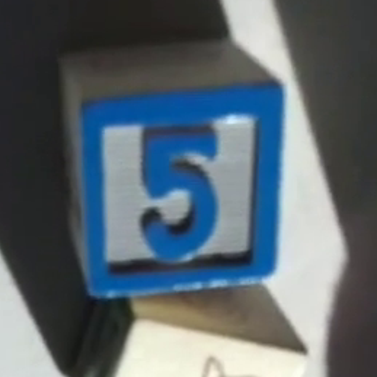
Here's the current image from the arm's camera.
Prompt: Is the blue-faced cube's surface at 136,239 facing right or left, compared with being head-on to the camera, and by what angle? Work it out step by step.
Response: Normal (right, down, forward): (0.23, 0.32, -0.92)
Result: Right by 12°.

